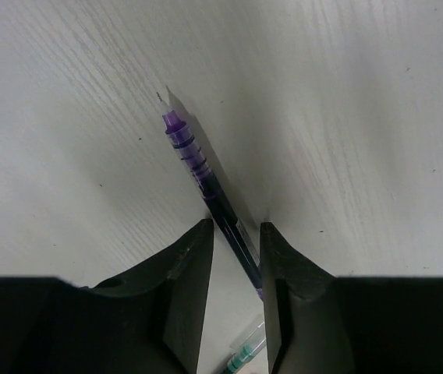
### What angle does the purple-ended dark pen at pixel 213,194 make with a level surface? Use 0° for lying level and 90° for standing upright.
1 degree

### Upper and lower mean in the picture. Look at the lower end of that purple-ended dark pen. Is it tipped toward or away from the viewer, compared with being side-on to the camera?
away

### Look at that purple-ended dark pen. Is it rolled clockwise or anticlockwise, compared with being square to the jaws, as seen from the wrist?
anticlockwise

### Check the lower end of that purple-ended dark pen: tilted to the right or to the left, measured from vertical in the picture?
right

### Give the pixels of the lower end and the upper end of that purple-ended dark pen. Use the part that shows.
268,293 and 157,93

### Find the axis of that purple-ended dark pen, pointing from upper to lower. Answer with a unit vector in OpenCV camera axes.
x=0.41, y=0.78, z=0.47

